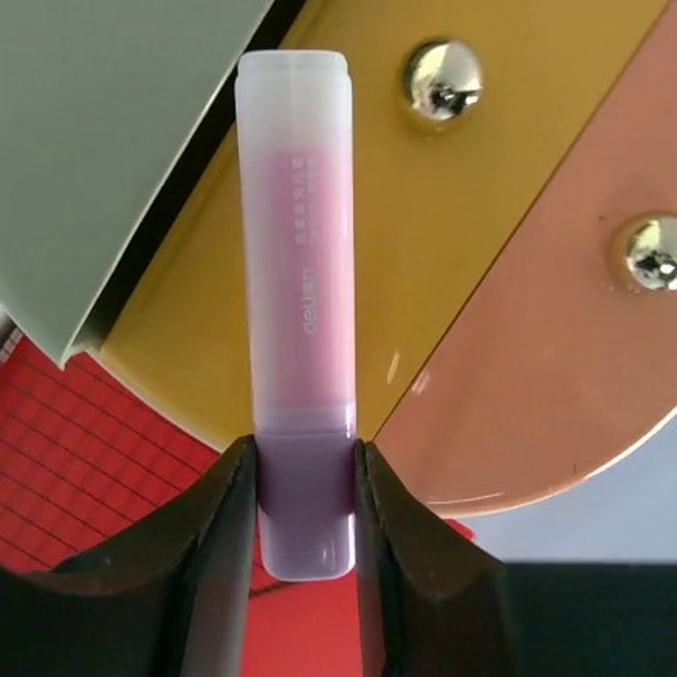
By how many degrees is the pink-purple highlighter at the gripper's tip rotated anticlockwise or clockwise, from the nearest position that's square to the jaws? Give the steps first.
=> Ends: upper (292, 50); lower (309, 581)
Axis, lower to upper (right, down, forward): x=-0.02, y=-0.99, z=-0.15
Fingers: x=0.00, y=-0.73, z=0.68
Result: Anticlockwise by 2 degrees.
